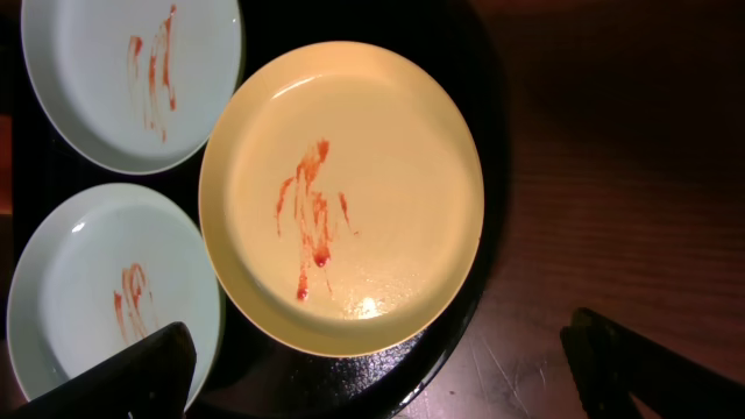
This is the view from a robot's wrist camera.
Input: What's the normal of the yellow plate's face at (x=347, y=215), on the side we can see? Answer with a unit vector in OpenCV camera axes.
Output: x=-0.32, y=0.04, z=-0.95
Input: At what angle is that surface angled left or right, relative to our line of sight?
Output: Left by 23 degrees.
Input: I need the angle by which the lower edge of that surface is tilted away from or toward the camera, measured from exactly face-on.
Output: Away by 3 degrees.
